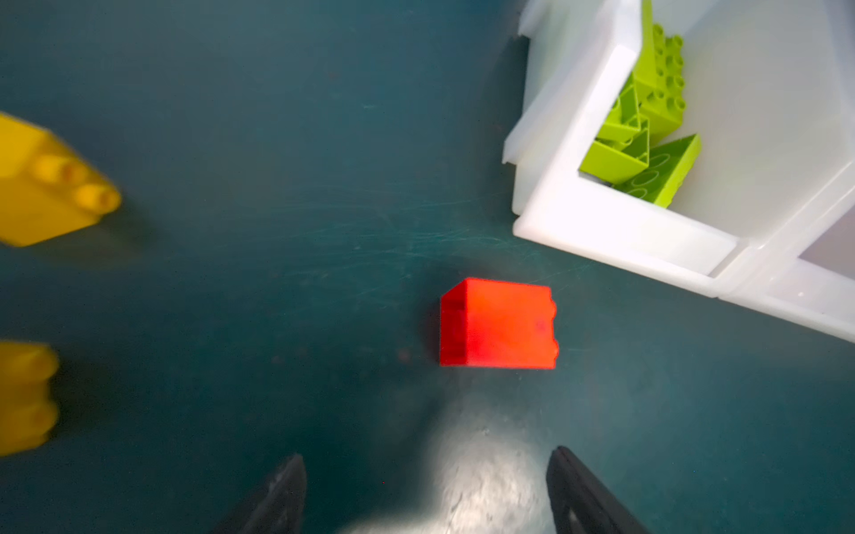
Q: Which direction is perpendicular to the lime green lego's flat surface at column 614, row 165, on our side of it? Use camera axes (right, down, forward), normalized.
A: [-0.17, 0.94, -0.31]
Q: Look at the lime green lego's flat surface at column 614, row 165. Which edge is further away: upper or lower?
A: the lower edge
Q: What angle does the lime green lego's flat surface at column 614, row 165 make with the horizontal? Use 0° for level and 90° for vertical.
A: 89°
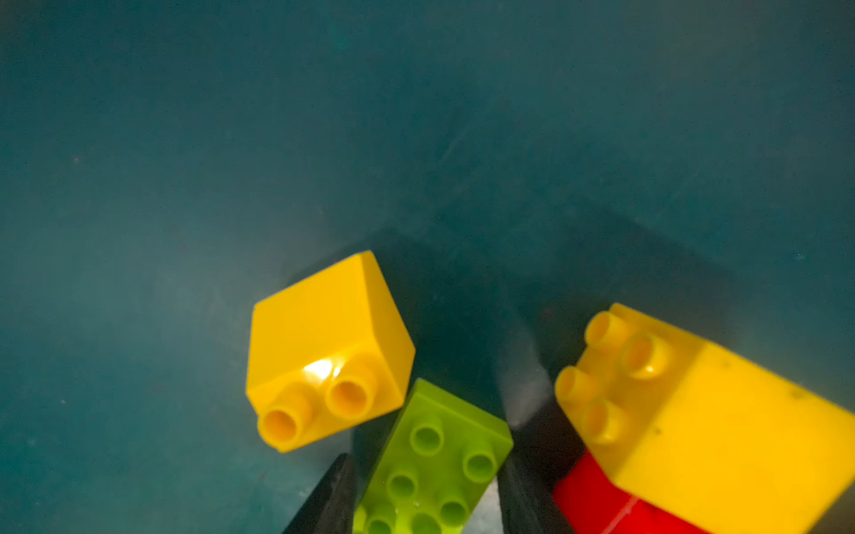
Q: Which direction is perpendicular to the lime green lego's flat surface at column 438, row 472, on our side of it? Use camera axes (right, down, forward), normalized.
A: [-0.03, -0.02, -1.00]
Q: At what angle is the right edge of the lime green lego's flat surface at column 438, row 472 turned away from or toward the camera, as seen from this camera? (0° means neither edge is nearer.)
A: 0°
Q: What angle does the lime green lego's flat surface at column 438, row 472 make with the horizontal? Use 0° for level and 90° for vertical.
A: 9°
